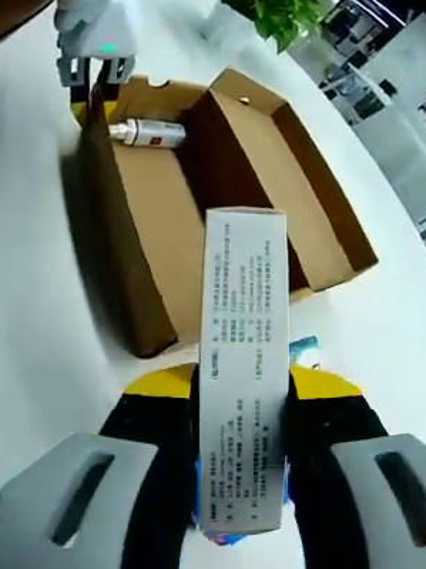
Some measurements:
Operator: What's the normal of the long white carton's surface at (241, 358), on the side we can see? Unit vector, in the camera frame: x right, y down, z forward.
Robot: [-0.01, -0.18, -0.98]
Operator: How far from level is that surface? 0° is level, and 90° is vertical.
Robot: 33 degrees
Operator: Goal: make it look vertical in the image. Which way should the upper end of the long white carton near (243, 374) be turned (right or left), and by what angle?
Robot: turn it left by 1 degree
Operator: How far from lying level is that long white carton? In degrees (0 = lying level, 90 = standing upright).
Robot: 13 degrees
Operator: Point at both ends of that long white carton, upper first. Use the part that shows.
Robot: (244, 208) and (237, 534)
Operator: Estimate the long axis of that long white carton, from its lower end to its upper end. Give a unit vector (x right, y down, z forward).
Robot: [0.03, -0.98, 0.18]
